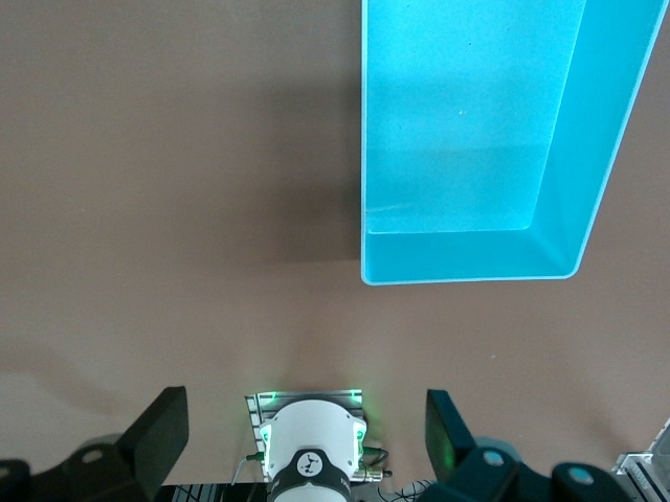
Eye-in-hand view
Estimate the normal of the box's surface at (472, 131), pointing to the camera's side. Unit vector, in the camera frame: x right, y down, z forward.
x=0.02, y=0.51, z=-0.86
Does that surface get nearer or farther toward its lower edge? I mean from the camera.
farther
